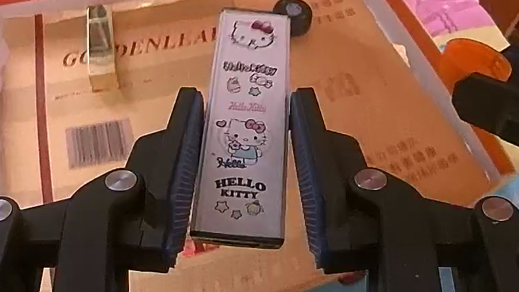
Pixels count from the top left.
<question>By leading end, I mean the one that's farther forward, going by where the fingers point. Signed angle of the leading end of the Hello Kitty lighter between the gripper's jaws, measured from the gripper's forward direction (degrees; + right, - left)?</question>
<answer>4</answer>
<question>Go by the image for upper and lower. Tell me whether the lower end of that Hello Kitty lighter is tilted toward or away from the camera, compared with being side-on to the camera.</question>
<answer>Toward the camera.</answer>
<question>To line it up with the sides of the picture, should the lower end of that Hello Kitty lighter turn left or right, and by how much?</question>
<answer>Turn it right by 4 deg.</answer>
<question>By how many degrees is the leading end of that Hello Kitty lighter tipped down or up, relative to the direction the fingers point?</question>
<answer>Up by 36 deg.</answer>
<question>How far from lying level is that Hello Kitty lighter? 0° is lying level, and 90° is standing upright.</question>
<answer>9 deg.</answer>
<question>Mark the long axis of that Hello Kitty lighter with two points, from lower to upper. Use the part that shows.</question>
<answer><237, 246> and <252, 11></answer>
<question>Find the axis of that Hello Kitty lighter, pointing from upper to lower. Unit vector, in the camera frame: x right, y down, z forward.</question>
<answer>[-0.04, 0.96, -0.29]</answer>
